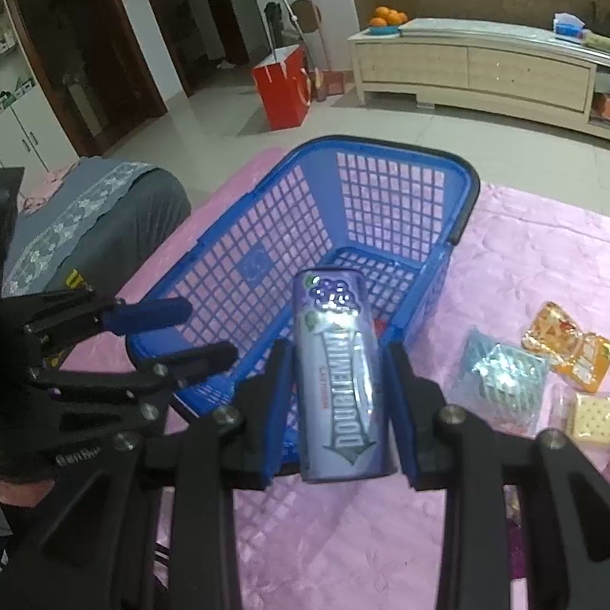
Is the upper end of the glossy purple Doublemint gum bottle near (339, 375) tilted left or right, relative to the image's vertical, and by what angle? left by 8°
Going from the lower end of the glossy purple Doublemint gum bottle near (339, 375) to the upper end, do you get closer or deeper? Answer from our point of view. deeper
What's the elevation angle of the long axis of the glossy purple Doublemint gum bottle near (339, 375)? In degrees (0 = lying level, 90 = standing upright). 7°
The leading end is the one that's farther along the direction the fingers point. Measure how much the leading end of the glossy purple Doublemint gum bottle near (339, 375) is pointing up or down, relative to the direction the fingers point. up by 39°
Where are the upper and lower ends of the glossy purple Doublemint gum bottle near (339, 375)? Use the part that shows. (325, 267) and (353, 481)
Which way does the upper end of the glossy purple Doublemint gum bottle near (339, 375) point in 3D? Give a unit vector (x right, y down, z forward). (-0.07, -0.87, 0.49)
